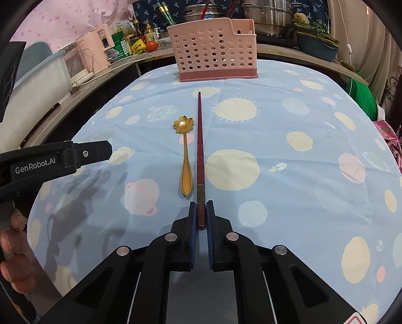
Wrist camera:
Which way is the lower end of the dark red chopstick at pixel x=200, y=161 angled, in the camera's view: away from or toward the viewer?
toward the viewer
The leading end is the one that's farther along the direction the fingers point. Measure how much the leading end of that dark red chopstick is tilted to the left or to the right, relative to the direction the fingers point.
to the left by 2 degrees
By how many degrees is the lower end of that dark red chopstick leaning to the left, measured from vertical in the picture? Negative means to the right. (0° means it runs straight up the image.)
-1
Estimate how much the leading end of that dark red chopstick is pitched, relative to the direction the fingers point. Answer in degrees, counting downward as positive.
-36
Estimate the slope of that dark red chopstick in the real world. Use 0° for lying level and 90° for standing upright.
1 degree
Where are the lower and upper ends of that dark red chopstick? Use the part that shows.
x=201, y=230 and x=199, y=91
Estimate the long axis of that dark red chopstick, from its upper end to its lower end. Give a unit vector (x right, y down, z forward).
x=0.02, y=0.74, z=-0.67
